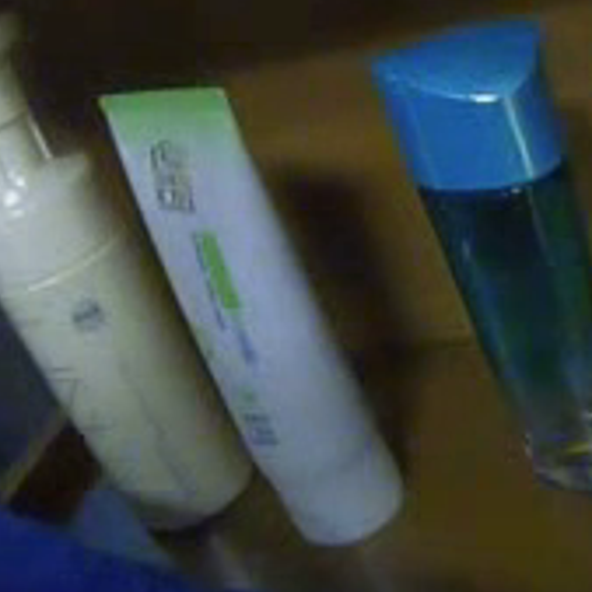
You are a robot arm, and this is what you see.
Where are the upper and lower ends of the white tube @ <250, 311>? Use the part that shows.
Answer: <149, 77> and <369, 539>
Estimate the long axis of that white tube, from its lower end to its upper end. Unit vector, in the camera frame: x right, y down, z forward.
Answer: (-0.36, -0.86, -0.36)
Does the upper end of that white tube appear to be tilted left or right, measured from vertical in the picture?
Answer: Left.
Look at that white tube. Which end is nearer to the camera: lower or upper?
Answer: The upper end.
